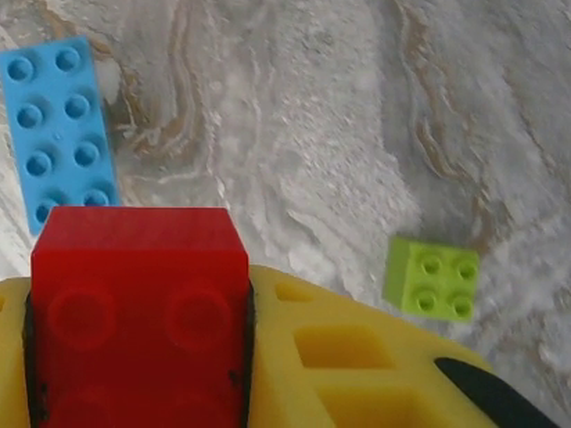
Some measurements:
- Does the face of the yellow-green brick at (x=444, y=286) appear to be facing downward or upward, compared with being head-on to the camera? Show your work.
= Normal (right, down, forward): x=0.18, y=0.13, z=-0.97
Result: Downward.
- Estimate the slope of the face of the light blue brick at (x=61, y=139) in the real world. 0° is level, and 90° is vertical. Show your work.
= Normal (right, down, forward): x=0.30, y=0.17, z=-0.94
Up: x=0.29, y=0.17, z=-0.94
Result: 0°.
